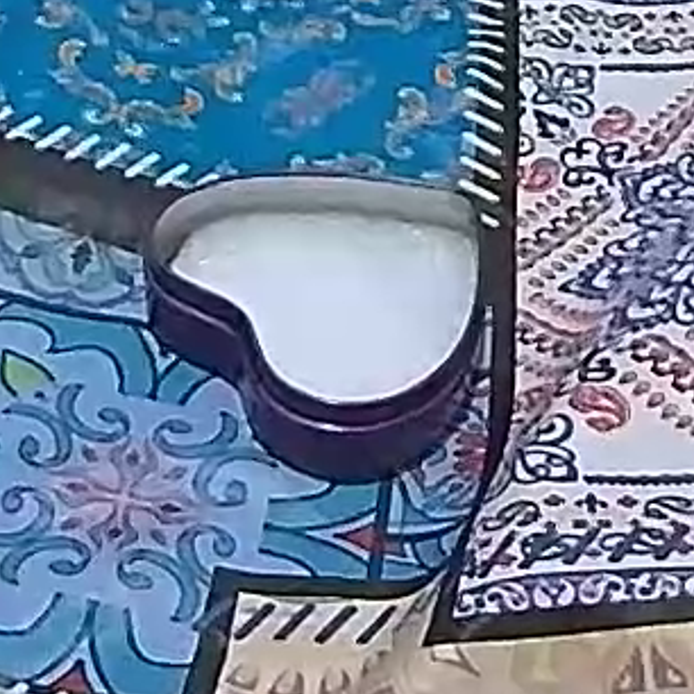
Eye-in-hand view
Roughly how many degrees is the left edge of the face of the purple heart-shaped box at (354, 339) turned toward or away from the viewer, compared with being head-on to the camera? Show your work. Normal (right, down, forward): [-0.06, -0.66, -0.75]
Result: away by 5°
